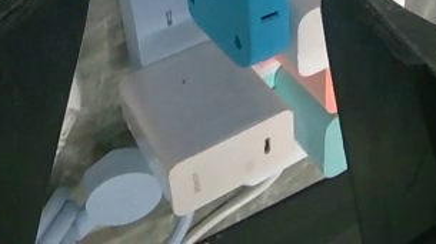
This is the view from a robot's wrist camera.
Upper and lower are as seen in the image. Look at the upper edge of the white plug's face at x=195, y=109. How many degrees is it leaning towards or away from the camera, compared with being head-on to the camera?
away by 43°
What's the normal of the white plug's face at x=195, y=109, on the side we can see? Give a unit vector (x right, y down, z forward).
(-0.10, -0.66, -0.74)
